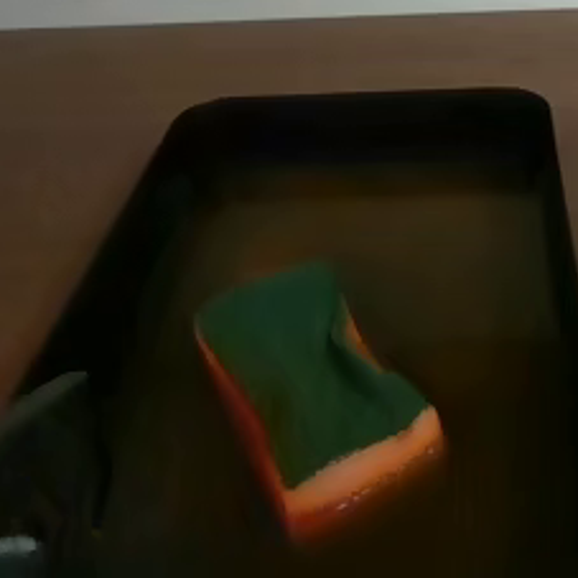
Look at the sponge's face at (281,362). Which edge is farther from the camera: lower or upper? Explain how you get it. Normal (right, down, forward): [-0.14, -0.71, -0.69]
Result: upper
